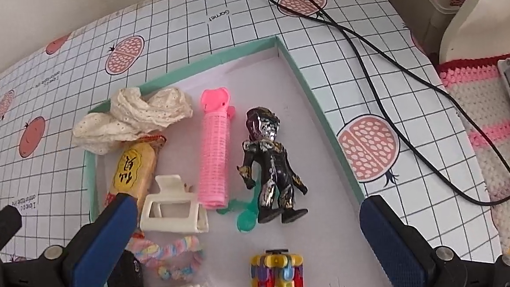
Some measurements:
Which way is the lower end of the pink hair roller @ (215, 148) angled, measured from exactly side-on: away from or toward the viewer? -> Toward the viewer.
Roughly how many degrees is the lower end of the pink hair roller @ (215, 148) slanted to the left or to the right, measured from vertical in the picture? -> 1° to the left.
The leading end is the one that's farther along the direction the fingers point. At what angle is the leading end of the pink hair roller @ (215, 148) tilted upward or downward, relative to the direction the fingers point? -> 39° upward.
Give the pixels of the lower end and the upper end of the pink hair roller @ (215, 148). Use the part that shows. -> (214, 209) and (217, 87)
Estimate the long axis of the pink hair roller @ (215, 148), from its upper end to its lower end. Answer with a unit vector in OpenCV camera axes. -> (0.06, 0.86, -0.50)
